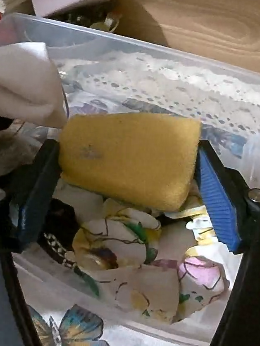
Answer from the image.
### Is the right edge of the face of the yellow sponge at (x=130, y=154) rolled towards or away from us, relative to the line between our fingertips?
towards us

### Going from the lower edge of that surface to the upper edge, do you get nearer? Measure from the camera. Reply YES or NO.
NO

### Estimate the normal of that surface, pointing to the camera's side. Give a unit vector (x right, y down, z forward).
(-0.13, -0.25, -0.96)

